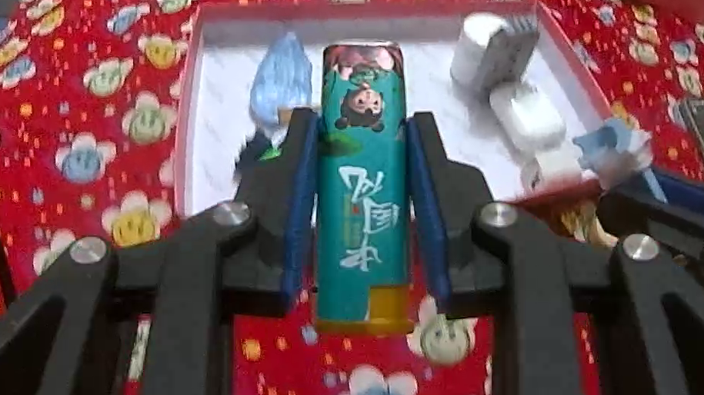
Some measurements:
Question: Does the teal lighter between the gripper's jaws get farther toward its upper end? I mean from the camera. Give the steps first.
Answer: Ends: upper column 360, row 42; lower column 367, row 334
Axis, lower to upper (right, down, forward): x=-0.01, y=-0.98, z=0.19
Result: yes

